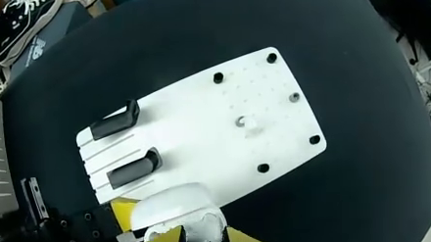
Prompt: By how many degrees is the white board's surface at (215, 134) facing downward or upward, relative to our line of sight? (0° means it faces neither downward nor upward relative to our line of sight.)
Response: up by 9°

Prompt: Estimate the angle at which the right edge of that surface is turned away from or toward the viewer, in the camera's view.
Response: away by 4°

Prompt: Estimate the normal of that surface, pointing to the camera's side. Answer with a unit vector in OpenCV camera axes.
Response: (0.07, -0.22, -0.97)

